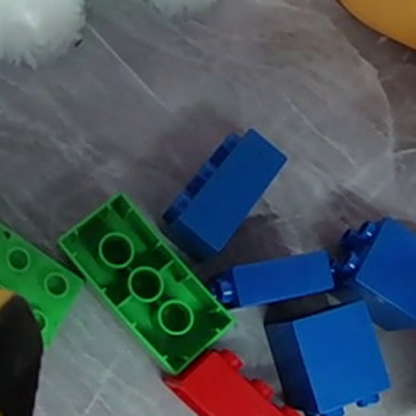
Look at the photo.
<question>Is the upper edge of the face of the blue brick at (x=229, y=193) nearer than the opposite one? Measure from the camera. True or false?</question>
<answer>false</answer>
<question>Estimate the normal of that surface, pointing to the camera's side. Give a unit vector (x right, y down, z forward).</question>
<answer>(0.26, -0.21, -0.94)</answer>
